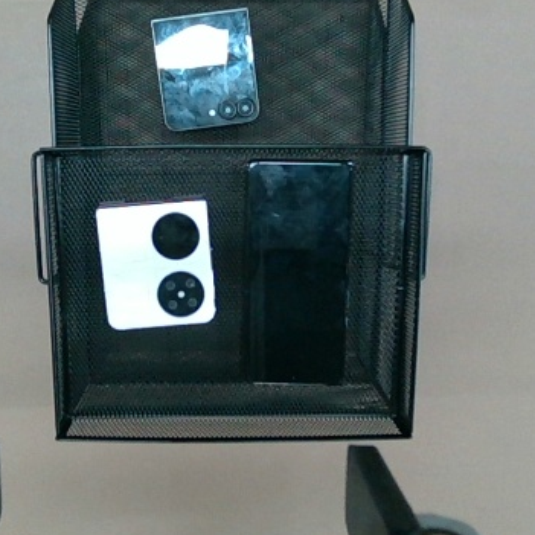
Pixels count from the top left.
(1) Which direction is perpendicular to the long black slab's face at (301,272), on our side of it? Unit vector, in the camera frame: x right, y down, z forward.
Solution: [0.09, 0.21, -0.97]
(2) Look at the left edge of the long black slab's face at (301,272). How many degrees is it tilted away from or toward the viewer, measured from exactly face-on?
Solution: toward by 8 degrees
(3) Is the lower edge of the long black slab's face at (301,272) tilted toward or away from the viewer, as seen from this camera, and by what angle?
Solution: away by 13 degrees
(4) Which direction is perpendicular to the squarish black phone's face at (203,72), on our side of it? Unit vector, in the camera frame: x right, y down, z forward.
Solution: [0.09, 0.23, -0.97]
